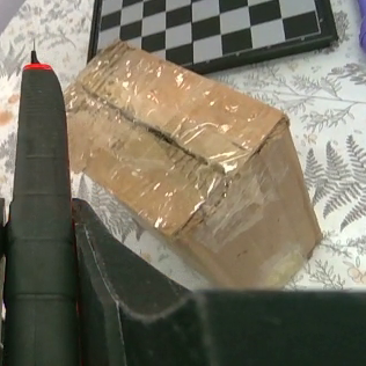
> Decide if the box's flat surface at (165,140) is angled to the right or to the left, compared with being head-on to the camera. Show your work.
Normal (right, down, forward): [-0.29, -0.43, -0.85]
Result: to the left
